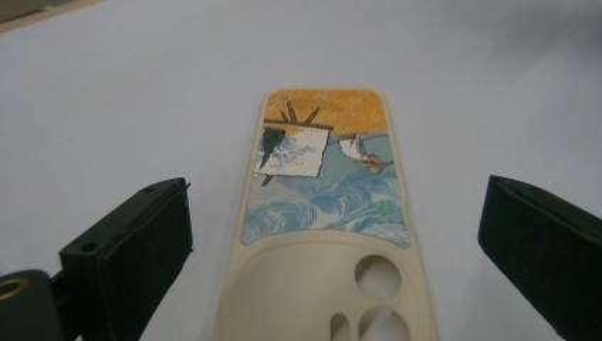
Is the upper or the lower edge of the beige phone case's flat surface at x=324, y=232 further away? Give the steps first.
Normal (right, down, forward): [-0.04, -0.64, -0.76]
Result: Upper

